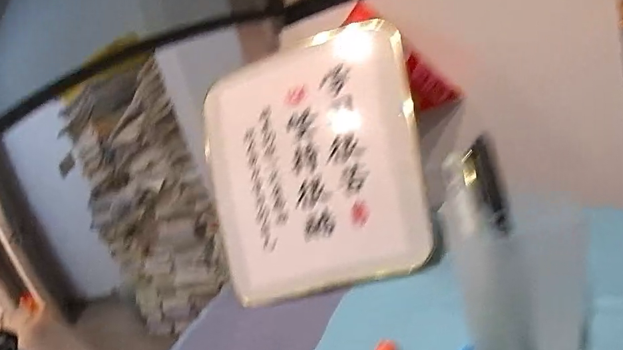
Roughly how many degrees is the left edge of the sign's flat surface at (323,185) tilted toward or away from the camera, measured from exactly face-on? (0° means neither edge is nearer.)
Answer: 20 degrees away from the camera
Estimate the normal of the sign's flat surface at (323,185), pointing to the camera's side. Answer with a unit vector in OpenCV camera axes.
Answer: x=-0.36, y=-0.13, z=-0.92
